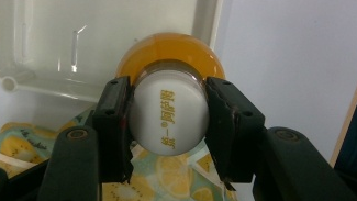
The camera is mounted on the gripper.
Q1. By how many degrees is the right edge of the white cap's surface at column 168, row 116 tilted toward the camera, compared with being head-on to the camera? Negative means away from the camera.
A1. -1

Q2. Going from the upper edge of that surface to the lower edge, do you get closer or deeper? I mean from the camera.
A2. deeper

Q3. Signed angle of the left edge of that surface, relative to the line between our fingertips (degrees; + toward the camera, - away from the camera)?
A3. -4

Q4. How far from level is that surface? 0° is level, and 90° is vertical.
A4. 2 deg

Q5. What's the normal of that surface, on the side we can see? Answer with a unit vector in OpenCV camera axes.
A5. (0.06, 0.26, -0.96)

